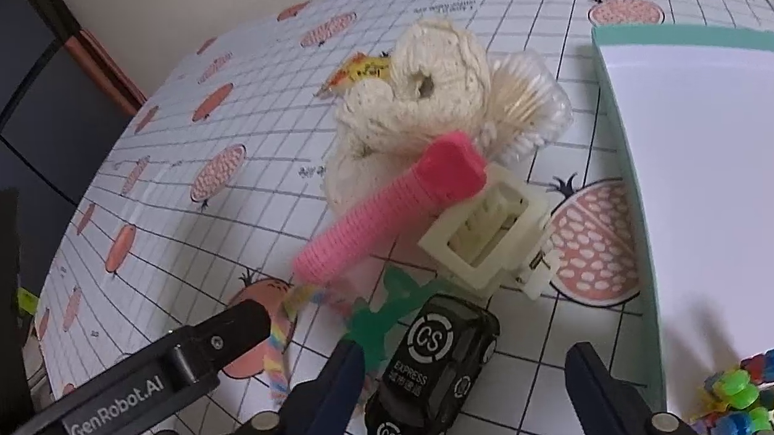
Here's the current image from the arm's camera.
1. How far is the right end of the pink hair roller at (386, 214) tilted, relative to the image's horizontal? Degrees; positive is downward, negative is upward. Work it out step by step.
Ends: right (479, 152); left (296, 280)
Result: -35
